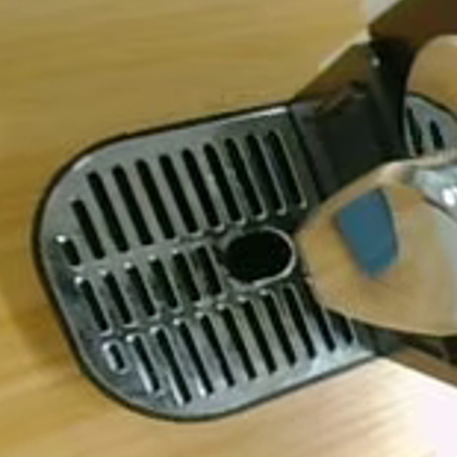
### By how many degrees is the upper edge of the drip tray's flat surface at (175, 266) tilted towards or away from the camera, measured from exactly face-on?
3 deg towards

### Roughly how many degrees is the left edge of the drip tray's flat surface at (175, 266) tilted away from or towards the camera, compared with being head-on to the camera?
7 deg towards

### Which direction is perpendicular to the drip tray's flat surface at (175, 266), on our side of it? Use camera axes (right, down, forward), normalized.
(0.16, 0.01, -0.99)

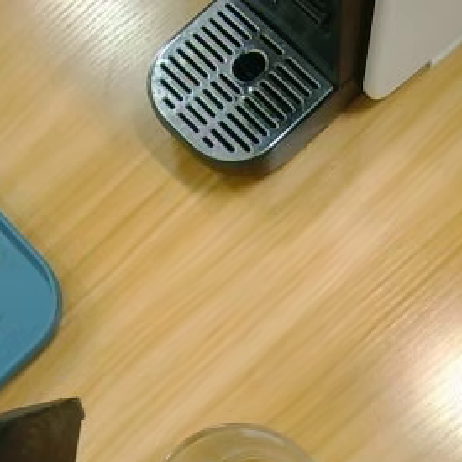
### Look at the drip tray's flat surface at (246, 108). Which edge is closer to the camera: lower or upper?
Lower

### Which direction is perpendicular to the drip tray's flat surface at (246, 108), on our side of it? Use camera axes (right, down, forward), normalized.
(-0.13, -0.41, -0.90)

